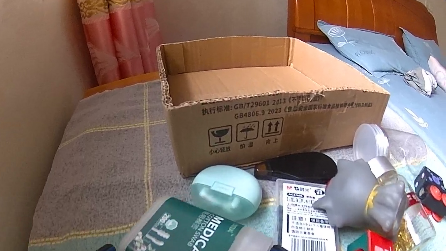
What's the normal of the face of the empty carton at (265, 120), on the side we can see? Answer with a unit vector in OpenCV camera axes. x=0.28, y=0.53, z=-0.80
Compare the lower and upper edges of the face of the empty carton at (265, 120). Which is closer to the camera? upper
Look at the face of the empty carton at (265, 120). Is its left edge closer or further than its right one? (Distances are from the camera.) closer
